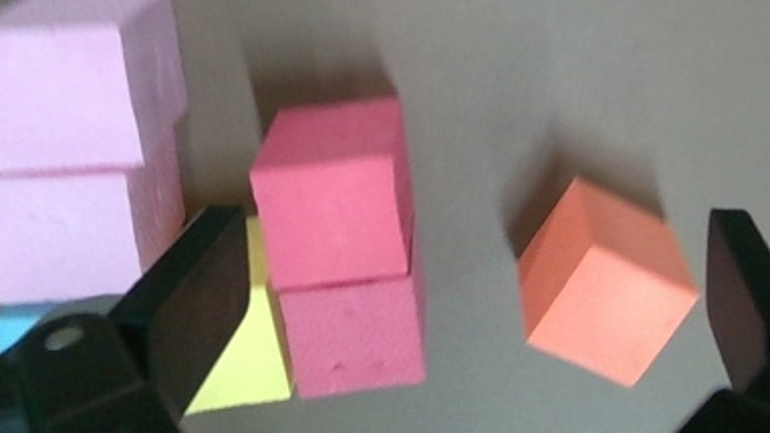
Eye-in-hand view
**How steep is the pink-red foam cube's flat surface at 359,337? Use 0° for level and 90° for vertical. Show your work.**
Normal (right, down, forward): (-0.03, 0.54, -0.84)
Up: (-0.06, 0.55, -0.84)
Result: 2 degrees

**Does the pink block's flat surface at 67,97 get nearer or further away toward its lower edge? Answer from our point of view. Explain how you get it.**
Normal (right, down, forward): (-0.06, 0.55, -0.84)
Result: further away

